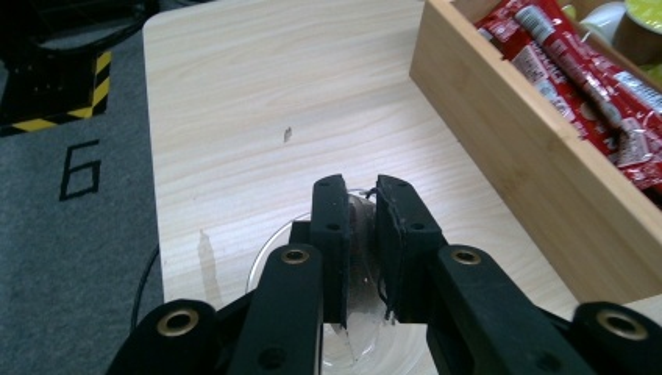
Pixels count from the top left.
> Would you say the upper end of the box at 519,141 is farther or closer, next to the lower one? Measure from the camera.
Farther
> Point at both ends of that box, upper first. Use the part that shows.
413,16 and 651,296
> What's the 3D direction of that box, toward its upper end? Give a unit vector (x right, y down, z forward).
x=-0.36, y=-0.80, z=0.48
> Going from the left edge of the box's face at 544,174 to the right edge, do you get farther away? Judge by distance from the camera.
No
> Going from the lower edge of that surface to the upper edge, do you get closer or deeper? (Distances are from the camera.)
Closer
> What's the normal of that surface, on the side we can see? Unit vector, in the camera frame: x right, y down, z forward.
x=-0.93, y=0.32, z=-0.18
